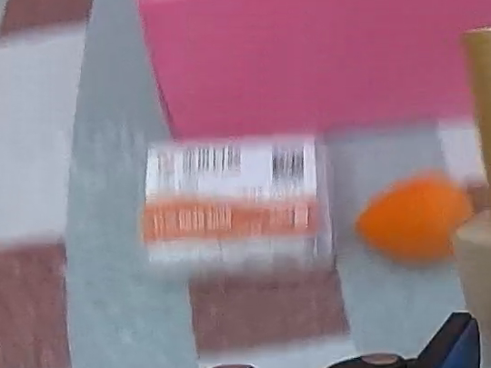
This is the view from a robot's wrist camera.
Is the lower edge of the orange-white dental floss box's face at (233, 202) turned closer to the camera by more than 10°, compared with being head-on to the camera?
Yes.
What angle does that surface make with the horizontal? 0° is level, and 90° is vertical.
1°.
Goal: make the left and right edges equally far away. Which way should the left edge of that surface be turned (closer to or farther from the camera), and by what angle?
Turn it 8° closer to the camera.
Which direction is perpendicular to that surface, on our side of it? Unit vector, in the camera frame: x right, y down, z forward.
(-0.10, -0.48, -0.87)
